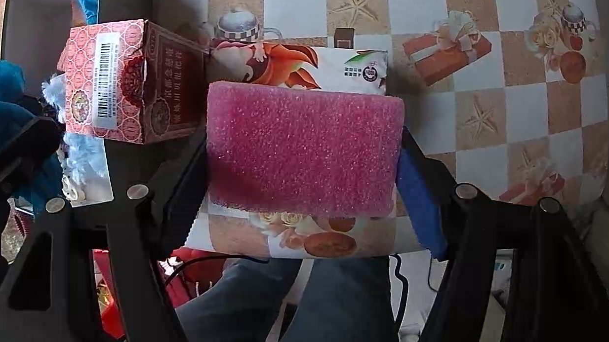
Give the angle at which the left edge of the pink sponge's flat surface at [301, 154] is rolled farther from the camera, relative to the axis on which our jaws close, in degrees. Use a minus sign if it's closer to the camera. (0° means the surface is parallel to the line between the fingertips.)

2

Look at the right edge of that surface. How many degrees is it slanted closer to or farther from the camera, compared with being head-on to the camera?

2 degrees closer

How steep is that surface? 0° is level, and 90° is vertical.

5 degrees

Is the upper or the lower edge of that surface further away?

Lower

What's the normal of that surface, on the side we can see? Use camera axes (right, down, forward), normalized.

[-0.02, 0.29, -0.96]

